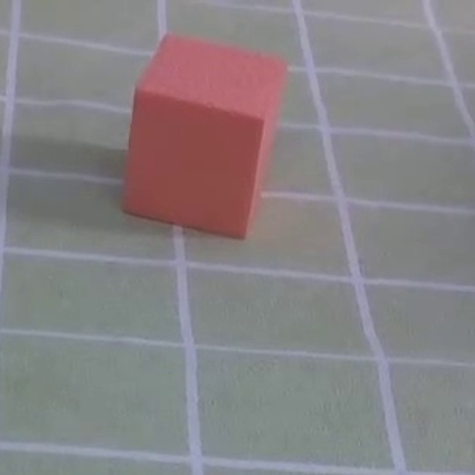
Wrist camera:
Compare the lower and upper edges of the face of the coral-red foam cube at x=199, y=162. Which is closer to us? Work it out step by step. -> Normal (right, down, forward): (-0.16, 0.51, -0.85)
Result: upper
